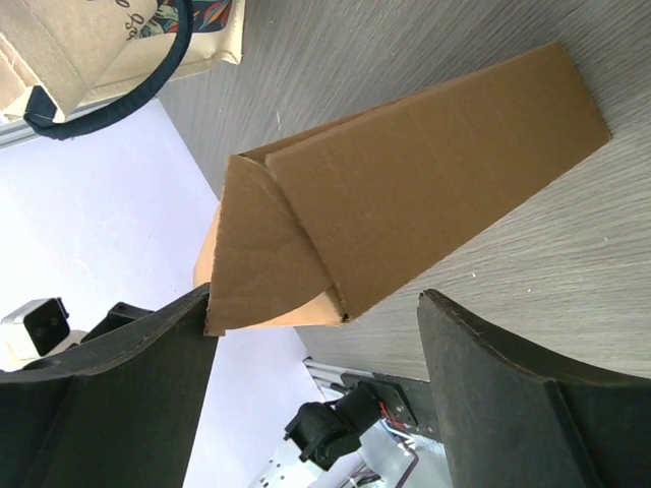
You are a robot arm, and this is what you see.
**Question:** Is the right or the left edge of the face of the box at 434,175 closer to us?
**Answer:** The left edge

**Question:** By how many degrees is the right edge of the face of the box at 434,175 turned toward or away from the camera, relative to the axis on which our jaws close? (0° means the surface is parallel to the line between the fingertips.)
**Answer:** Away from the camera by 27 degrees

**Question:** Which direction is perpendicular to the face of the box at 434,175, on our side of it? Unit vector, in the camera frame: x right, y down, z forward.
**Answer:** (0.45, -0.12, -0.89)

